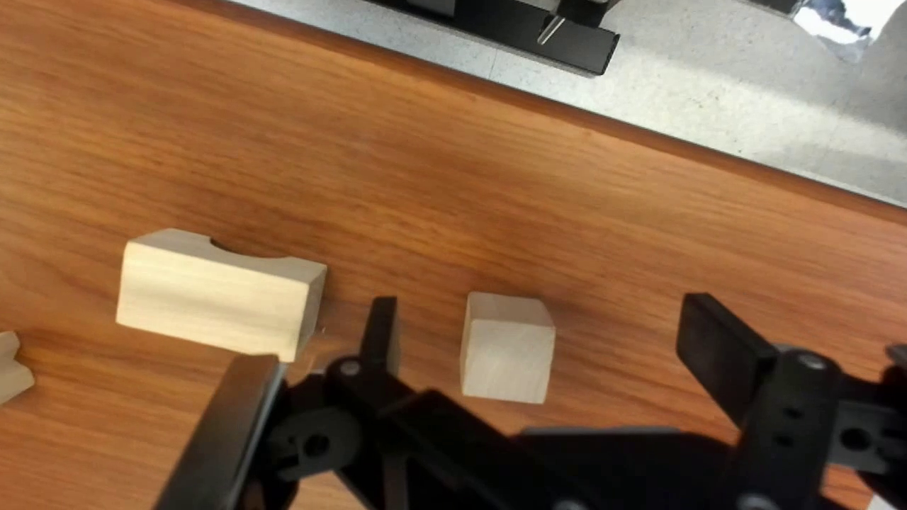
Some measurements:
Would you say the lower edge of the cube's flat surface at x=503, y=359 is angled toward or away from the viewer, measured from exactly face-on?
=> away
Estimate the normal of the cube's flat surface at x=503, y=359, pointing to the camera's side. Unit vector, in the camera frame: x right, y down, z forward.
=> (-0.02, 0.26, -0.96)
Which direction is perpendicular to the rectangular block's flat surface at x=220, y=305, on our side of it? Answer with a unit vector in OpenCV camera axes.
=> (-0.03, 0.24, -0.97)
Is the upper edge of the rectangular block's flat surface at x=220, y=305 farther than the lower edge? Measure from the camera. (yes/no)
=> no
